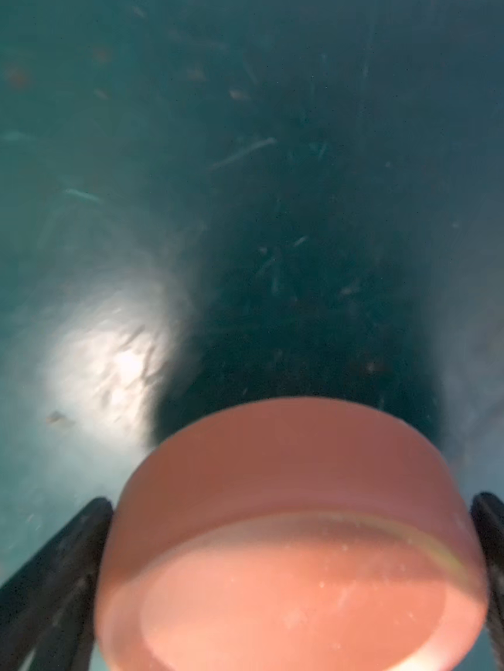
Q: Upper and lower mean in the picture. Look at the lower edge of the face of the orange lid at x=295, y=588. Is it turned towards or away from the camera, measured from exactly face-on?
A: Away from the camera.
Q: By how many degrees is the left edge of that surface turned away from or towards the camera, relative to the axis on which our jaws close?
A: Towards the camera by 3°.
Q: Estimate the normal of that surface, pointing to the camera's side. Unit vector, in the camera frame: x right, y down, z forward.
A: x=-0.03, y=0.47, z=-0.88
